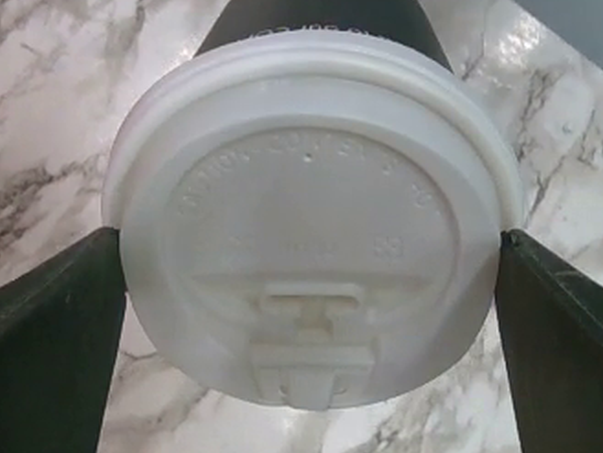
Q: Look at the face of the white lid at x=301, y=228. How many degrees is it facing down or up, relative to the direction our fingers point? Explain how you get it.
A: Normal (right, down, forward): (-0.05, 0.47, -0.88)
Fingers: (0.03, -0.82, 0.56)
Result: up by 27°
